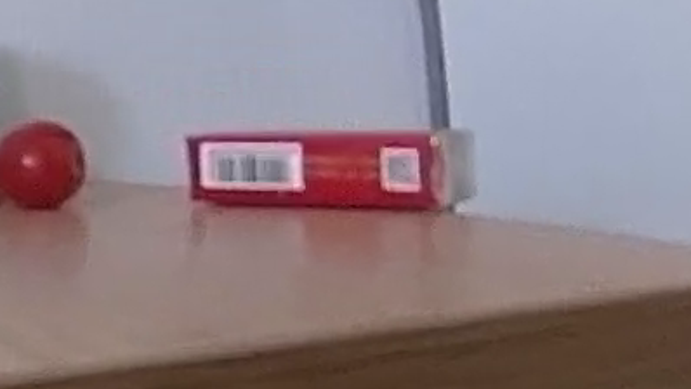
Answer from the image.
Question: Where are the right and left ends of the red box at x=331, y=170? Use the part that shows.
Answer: x=472, y=172 and x=188, y=171

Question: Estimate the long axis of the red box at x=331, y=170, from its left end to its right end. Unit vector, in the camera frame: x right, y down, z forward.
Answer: [0.95, -0.01, -0.32]

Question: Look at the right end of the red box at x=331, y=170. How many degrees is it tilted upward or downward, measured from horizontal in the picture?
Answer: 0°.

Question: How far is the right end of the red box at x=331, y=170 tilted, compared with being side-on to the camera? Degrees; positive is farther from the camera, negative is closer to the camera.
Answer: -20

